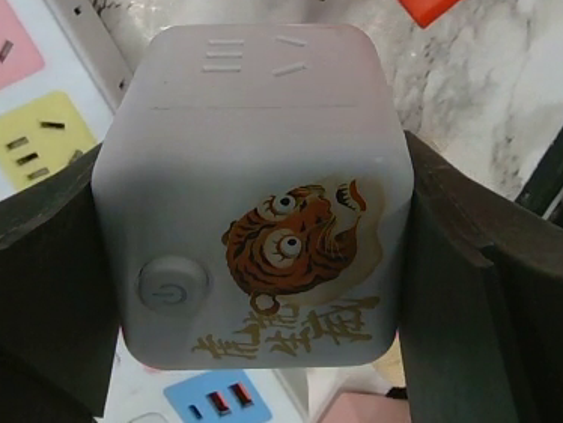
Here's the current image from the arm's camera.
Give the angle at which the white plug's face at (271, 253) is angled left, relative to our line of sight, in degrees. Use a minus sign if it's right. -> -1
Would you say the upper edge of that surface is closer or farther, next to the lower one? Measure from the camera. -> Closer
